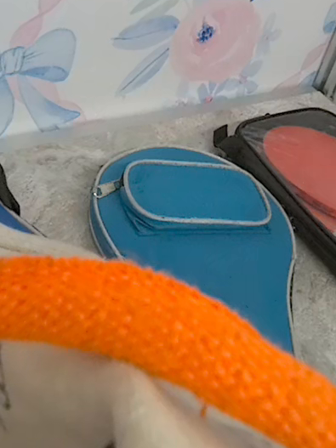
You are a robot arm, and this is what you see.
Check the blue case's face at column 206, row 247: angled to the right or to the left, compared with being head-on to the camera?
right
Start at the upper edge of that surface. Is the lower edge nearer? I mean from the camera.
yes
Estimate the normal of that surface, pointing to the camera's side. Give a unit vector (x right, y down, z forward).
[0.17, -0.62, -0.77]
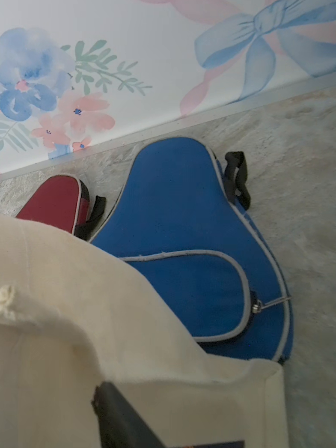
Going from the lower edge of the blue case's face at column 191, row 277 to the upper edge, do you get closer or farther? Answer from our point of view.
farther
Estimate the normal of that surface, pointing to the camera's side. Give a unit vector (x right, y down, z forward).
[-0.08, -0.59, -0.80]
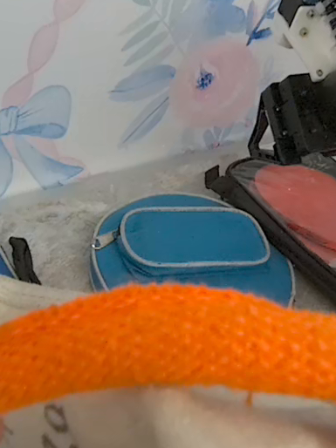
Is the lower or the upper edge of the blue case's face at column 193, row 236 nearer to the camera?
lower
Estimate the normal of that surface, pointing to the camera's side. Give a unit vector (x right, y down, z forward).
[0.12, -0.74, -0.66]
